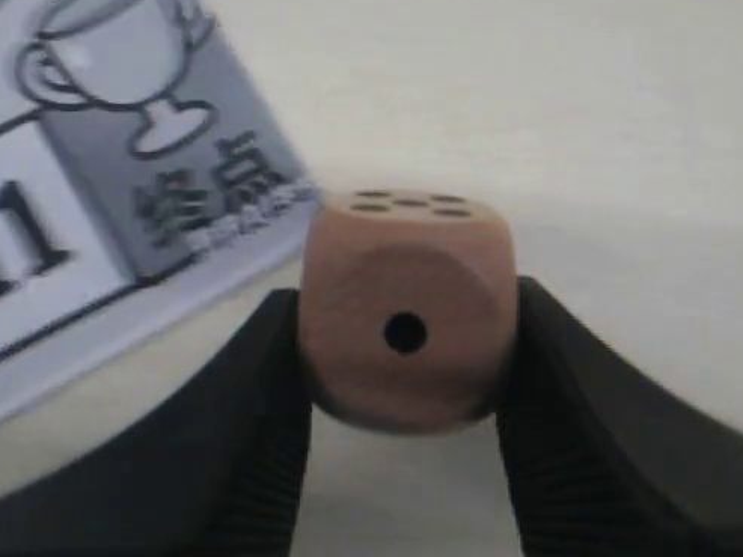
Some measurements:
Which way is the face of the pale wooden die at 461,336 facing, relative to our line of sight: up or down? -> down
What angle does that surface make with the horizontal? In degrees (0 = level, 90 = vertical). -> 9 degrees
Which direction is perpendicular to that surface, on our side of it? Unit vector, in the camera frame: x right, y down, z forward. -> [-0.05, 0.21, -0.98]
